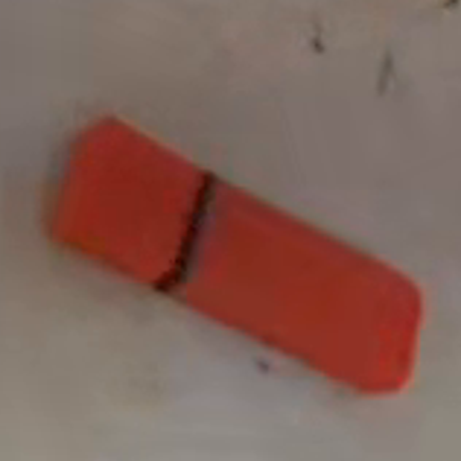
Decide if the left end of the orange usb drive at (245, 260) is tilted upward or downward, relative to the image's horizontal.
up

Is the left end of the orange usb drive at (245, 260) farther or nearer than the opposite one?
nearer

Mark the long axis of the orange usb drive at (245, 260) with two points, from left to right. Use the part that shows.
(62, 167) and (422, 351)

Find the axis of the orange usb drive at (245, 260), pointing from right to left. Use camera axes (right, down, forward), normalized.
(-0.84, -0.43, -0.33)

